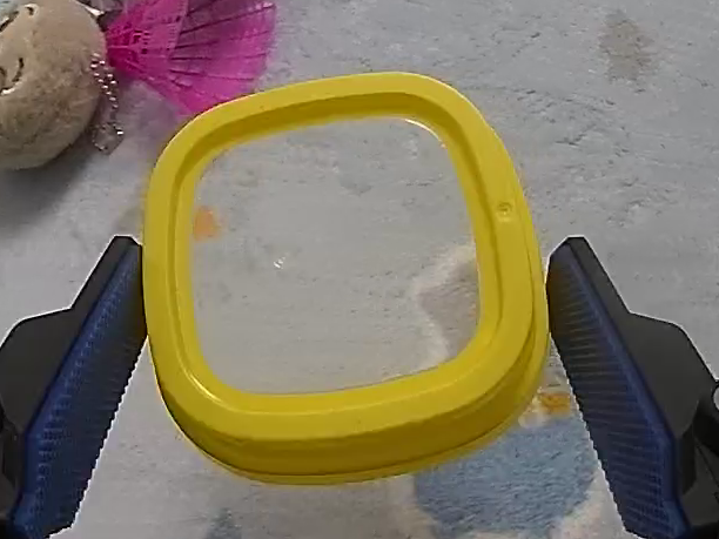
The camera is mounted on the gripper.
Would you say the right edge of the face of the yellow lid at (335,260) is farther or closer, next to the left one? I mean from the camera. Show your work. Normal (right, down, forward): [-0.25, -0.42, -0.87]
Result: closer
